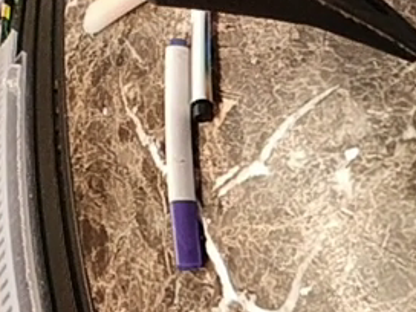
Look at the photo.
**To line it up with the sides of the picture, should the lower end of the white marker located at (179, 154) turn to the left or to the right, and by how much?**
turn it 3 degrees left

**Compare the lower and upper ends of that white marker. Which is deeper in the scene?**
upper

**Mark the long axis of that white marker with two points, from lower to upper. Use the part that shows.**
(190, 270) and (176, 38)

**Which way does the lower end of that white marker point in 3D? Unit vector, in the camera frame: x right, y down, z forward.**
(0.09, 0.90, -0.42)

